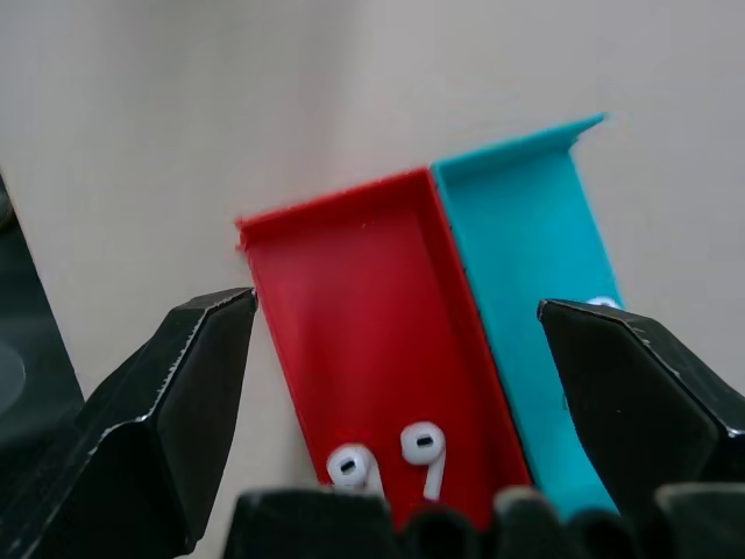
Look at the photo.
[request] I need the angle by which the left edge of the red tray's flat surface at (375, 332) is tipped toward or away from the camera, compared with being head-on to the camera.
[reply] Toward by 7°
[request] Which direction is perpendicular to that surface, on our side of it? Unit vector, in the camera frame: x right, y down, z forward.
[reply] (0.11, -0.06, -0.99)
